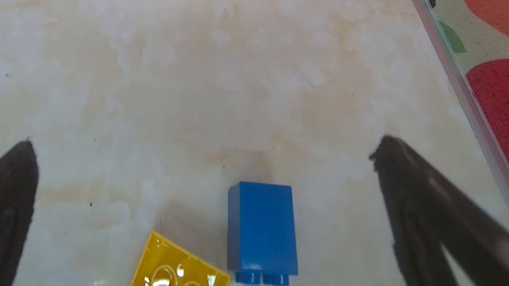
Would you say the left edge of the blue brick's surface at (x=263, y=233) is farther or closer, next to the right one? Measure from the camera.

Closer.

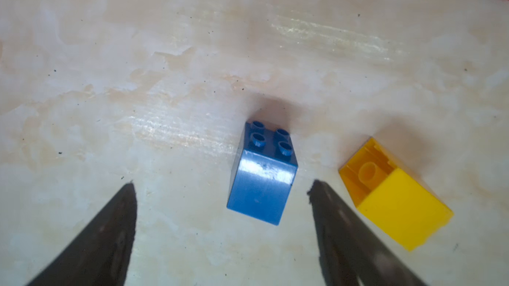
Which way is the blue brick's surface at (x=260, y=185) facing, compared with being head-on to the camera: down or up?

Down.

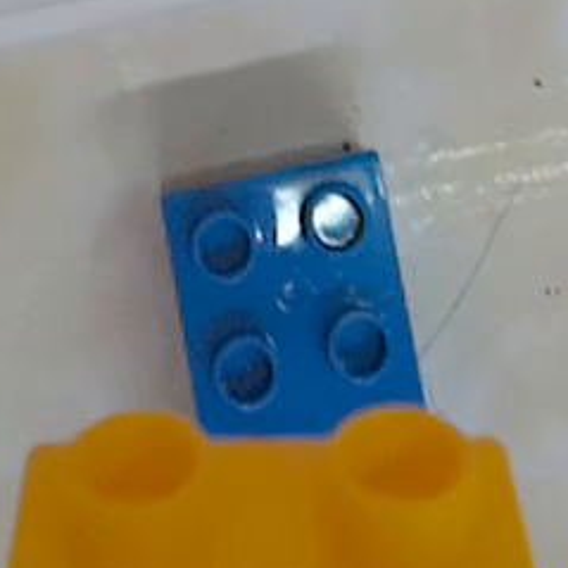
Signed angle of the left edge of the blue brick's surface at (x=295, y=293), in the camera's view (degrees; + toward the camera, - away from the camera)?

2

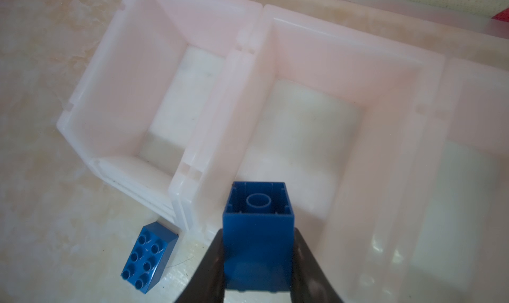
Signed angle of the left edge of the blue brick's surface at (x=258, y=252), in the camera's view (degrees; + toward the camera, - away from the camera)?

1

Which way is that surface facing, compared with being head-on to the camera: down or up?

Down.

